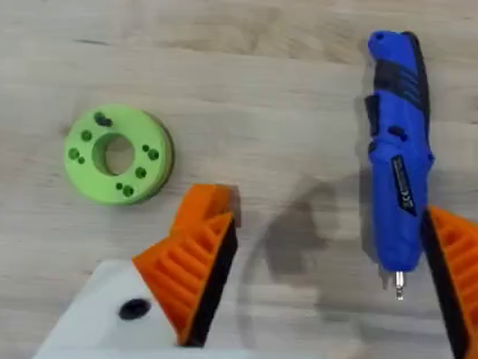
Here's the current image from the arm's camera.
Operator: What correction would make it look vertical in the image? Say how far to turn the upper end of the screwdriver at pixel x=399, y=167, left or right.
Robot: 0°.
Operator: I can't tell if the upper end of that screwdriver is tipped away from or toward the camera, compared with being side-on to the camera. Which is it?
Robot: Away from the camera.
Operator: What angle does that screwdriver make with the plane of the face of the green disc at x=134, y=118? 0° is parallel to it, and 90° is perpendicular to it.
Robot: 3°.
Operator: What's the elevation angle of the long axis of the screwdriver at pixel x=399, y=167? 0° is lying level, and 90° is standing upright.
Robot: 3°.
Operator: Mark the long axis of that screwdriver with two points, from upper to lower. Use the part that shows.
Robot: x=400, y=29 and x=398, y=299
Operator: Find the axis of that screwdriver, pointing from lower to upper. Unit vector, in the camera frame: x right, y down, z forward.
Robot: (0.04, -0.99, 0.12)
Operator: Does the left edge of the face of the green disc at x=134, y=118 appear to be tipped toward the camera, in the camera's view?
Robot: No.
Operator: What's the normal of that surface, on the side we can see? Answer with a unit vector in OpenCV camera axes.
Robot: (-0.19, -0.07, -0.98)
